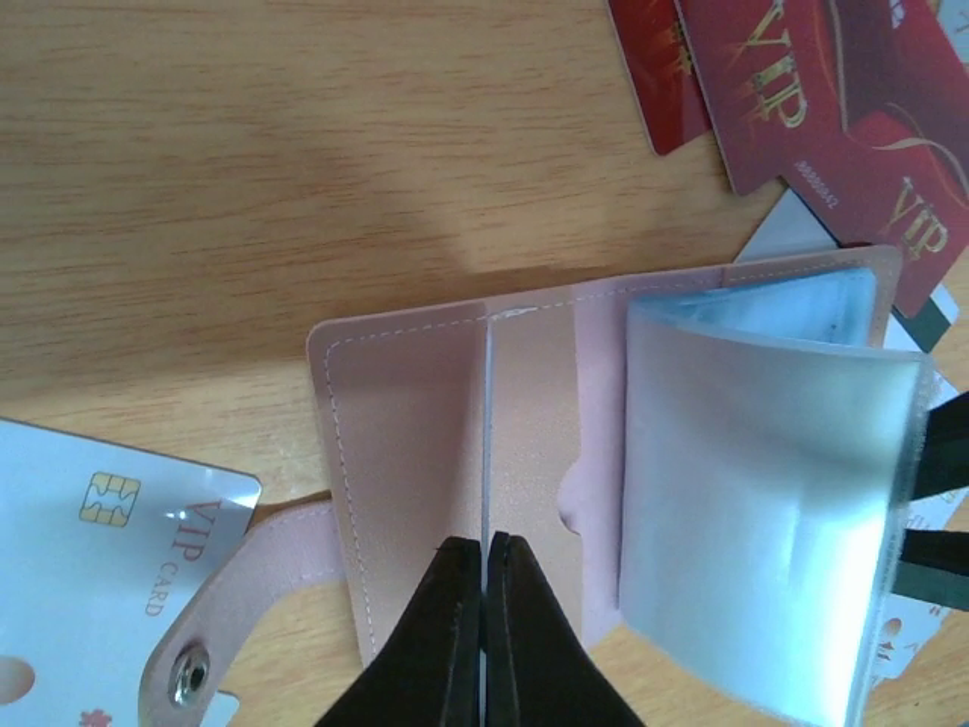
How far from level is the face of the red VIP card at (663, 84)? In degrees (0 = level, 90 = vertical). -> 1°
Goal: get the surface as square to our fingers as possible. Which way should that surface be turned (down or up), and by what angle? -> turn it 6° down
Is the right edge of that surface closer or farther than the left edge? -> farther
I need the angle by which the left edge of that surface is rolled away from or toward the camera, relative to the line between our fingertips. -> 19° toward
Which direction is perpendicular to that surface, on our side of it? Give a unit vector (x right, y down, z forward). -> (0.32, 0.33, -0.89)
